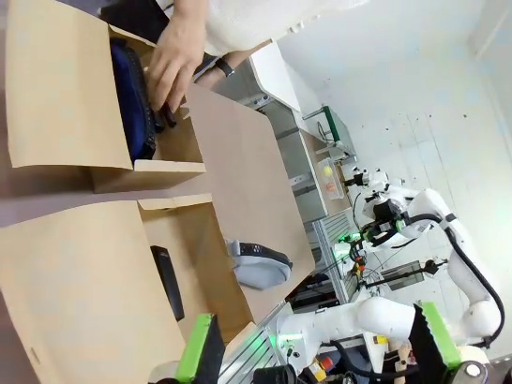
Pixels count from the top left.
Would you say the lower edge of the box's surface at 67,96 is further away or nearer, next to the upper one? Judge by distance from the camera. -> nearer
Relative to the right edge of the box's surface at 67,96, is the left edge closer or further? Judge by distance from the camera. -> closer
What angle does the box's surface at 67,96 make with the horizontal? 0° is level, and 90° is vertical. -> 8 degrees
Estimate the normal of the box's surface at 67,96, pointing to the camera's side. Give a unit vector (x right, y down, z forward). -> [0.90, -0.34, -0.28]
